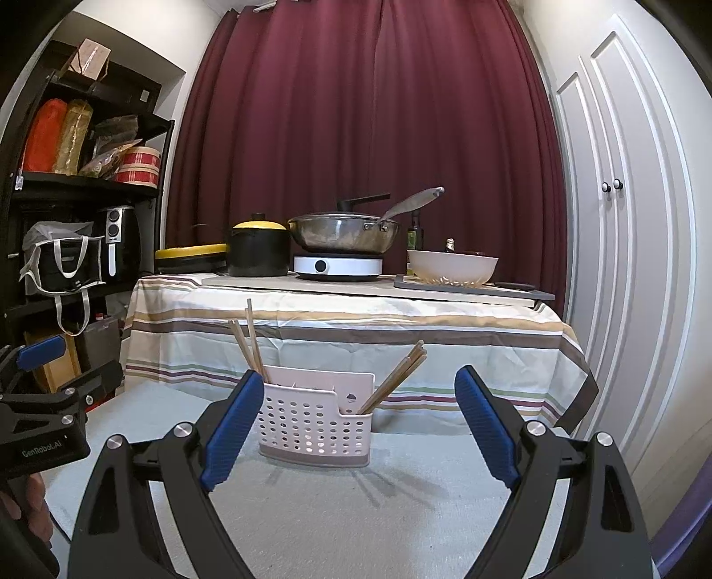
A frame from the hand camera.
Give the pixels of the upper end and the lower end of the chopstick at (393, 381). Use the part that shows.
(426, 345) and (359, 415)

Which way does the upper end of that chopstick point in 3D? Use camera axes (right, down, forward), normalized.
x=0.47, y=-0.75, z=-0.46

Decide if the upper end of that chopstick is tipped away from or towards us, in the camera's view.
Towards.

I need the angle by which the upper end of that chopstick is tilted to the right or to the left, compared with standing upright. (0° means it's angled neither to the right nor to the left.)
31 degrees right.

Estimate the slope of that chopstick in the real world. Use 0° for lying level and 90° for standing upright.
56 degrees.

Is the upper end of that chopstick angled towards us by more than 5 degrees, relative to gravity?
Yep.

